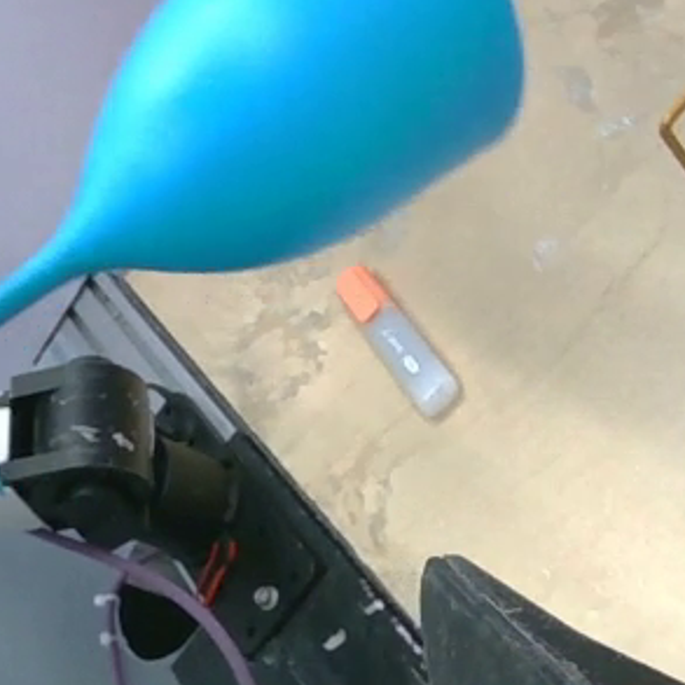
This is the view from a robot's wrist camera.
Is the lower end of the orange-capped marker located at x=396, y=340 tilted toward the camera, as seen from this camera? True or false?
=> True.
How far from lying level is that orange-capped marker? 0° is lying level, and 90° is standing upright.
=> 3 deg.
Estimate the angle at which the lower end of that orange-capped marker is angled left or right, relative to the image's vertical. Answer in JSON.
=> {"direction": "right", "degrees": 37}
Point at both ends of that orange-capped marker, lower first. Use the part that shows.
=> x=447, y=408 and x=344, y=271
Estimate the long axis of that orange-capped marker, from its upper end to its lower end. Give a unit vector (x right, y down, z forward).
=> [0.42, 0.60, -0.68]
